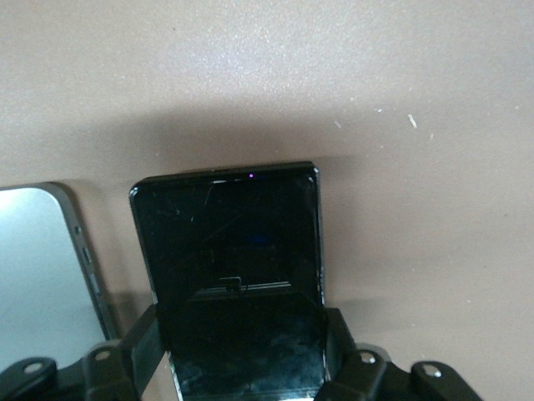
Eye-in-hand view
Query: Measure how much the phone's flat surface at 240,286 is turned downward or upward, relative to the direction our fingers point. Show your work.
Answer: Normal (right, down, forward): [0.00, 0.27, -0.96]
Fingers: [0.00, -0.11, 0.99]
Result: Downward by 9°
